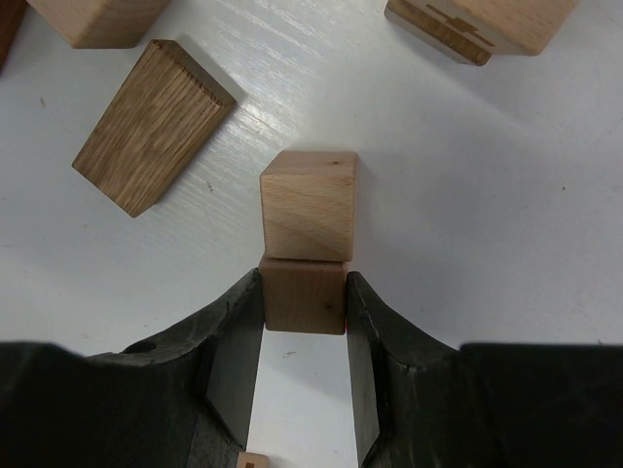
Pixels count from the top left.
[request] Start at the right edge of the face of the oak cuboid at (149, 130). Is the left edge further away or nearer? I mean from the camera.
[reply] Further away.
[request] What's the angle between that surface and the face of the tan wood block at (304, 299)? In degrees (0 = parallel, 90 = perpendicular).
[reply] 1°.
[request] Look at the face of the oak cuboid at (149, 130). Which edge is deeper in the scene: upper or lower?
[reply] Lower.
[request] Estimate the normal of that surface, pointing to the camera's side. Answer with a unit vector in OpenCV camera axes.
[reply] [-0.14, 0.42, -0.90]
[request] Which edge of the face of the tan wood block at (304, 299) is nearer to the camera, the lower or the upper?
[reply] Upper.
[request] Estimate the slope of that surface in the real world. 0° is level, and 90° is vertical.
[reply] 1°.
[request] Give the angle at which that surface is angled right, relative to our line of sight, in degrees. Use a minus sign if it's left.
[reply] -12
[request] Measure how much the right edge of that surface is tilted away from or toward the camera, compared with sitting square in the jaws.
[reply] Toward by 7°.
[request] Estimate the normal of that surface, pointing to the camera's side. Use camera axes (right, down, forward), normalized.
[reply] [-0.16, 0.42, -0.89]
